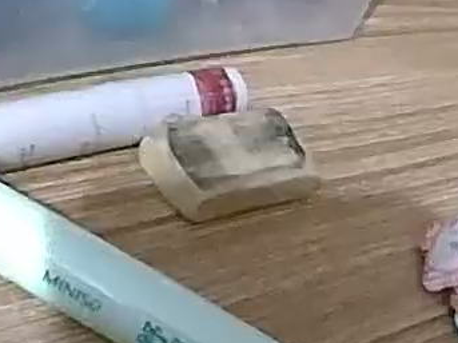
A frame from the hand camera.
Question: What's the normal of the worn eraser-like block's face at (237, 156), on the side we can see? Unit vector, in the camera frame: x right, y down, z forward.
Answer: x=0.35, y=-0.67, z=-0.65

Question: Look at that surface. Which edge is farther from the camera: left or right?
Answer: Right

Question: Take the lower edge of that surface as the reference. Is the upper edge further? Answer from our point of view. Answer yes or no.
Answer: Yes

